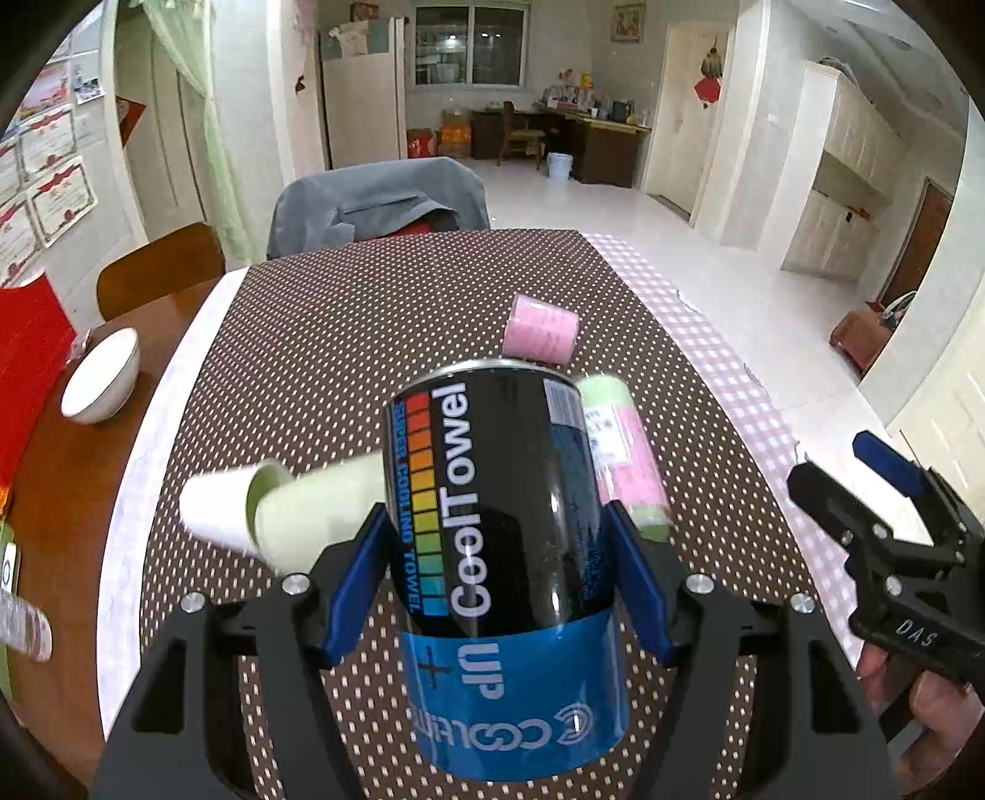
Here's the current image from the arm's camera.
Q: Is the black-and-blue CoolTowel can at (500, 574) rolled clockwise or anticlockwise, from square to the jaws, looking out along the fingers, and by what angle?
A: Anticlockwise by 10°.
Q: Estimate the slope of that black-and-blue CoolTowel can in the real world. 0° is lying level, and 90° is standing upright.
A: 17°.
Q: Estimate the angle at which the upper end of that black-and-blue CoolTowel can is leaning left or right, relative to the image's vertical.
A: Left by 8°.
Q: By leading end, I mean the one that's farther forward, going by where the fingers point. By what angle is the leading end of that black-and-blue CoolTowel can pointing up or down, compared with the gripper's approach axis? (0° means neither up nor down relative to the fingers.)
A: Up by 53°.
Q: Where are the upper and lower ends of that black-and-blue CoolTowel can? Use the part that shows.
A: (471, 362) and (532, 779)
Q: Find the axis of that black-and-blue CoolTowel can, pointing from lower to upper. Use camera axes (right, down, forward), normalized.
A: [-0.14, -0.91, 0.40]
